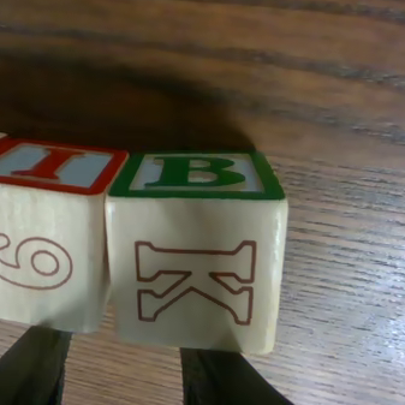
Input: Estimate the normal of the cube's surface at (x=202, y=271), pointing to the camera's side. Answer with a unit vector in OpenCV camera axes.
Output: (0.02, 0.34, -0.94)
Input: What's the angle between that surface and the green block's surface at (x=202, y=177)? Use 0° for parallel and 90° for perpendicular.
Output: 87°.
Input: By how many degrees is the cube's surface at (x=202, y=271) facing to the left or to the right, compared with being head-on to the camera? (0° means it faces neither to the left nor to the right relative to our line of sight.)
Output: 1° to the right.
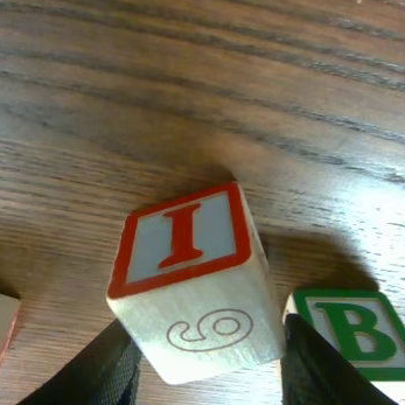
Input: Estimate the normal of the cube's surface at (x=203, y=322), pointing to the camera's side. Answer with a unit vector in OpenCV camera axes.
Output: (0.04, 0.47, -0.88)
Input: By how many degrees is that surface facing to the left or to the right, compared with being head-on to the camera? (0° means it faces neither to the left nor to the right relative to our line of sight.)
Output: 3° to the right.
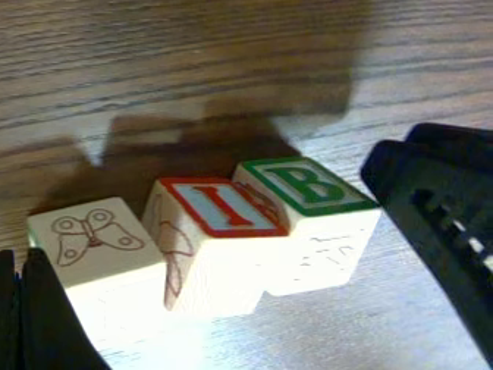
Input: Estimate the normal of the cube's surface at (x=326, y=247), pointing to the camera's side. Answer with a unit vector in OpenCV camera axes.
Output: (0.57, 0.49, -0.66)
